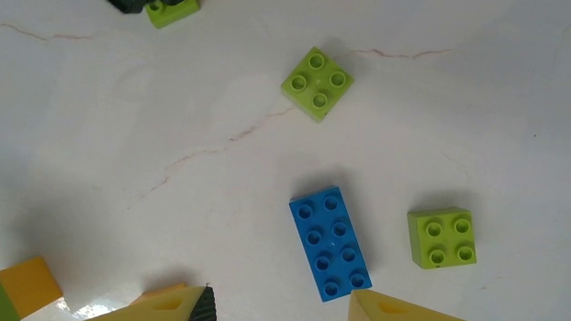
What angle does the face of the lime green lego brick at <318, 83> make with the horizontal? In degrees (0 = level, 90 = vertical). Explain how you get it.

Normal (right, down, forward): [-0.05, -0.03, -1.00]
Up: [-0.03, -0.01, -1.00]
Result: 1 degree

